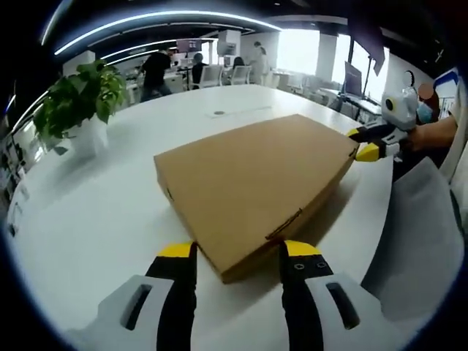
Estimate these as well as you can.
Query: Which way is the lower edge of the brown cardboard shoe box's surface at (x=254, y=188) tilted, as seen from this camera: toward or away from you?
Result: Toward.
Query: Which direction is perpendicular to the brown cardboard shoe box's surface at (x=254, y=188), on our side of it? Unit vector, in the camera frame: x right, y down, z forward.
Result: x=0.01, y=-0.75, z=-0.66
